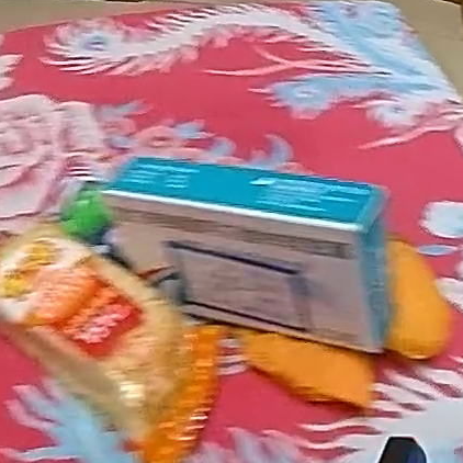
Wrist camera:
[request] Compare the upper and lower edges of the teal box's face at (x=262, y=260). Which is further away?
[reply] lower
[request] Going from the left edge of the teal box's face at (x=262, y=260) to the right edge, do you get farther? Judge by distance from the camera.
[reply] no
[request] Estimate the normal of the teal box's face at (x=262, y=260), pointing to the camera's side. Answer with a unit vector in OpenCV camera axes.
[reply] (-0.48, 0.61, -0.62)
